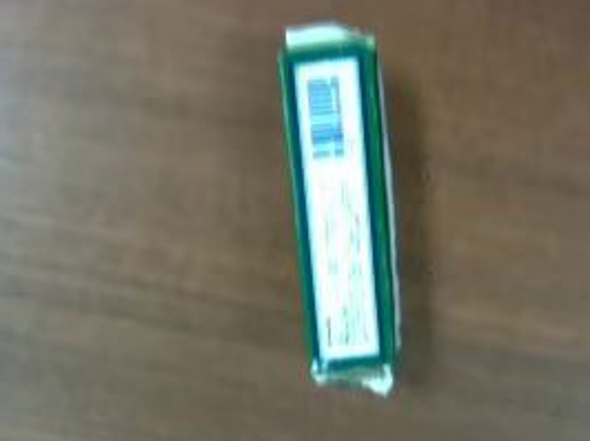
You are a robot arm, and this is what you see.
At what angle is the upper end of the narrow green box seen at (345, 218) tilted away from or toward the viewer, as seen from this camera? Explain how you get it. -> Ends: upper (332, 22); lower (357, 395)
Axis, lower to upper (right, down, forward): (-0.09, -1.00, 0.01)
Result: 0 degrees
